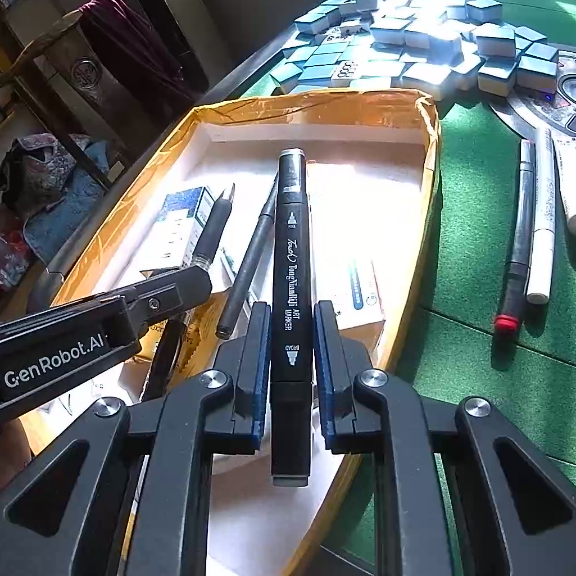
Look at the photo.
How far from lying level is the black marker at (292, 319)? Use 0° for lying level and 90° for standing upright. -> 0°
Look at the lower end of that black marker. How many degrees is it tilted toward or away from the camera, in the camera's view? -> toward the camera by 31°
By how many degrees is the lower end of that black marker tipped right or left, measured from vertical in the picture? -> left by 1°
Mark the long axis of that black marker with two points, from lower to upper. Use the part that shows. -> (289, 486) and (293, 149)
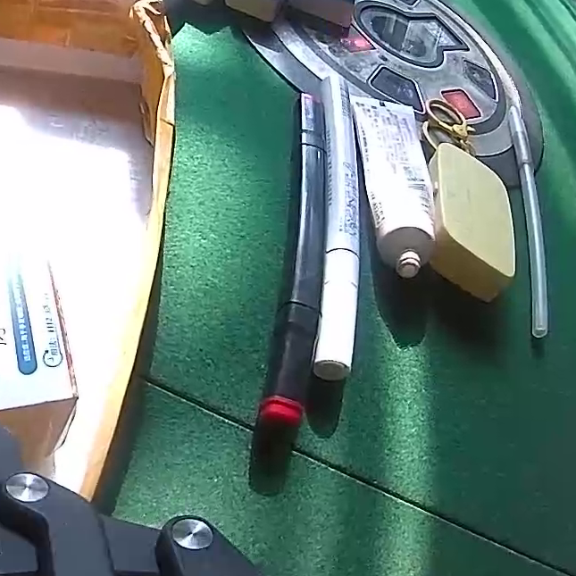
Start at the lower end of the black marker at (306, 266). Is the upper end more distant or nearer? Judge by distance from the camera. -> more distant
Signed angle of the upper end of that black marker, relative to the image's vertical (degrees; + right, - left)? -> 6
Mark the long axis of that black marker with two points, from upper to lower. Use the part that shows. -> (311, 94) and (275, 434)
